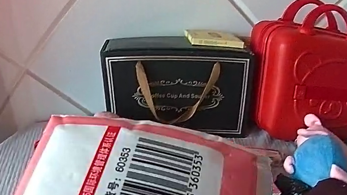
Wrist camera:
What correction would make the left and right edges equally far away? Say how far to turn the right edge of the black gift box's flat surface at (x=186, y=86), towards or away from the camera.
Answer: Turn it towards the camera by 8°.
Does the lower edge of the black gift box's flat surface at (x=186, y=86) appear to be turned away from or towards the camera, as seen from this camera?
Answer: Away.
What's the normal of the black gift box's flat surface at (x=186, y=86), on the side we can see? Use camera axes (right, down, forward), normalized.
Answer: (0.09, 0.38, -0.92)
